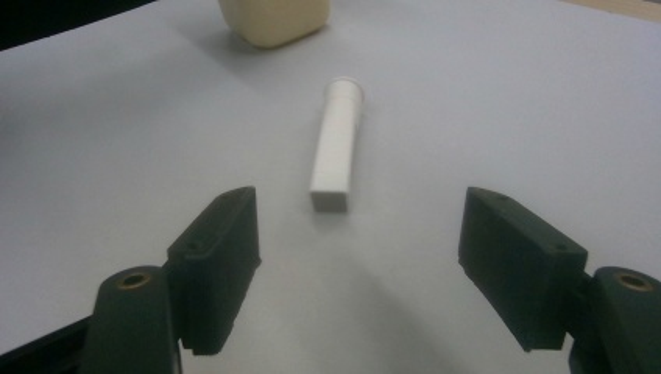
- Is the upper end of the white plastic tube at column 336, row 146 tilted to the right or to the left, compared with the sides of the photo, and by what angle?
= to the right by 10 deg
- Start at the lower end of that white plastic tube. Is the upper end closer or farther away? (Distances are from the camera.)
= farther away
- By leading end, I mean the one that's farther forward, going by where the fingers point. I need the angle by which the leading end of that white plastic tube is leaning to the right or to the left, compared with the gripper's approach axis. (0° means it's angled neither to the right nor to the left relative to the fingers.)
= to the right by 10 deg
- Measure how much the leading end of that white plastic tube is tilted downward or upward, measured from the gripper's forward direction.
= upward by 34 deg
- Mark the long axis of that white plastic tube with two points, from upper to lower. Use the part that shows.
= column 348, row 78 and column 324, row 212
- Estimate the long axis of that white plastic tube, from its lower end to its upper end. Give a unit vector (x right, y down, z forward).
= [0.14, -0.78, 0.61]
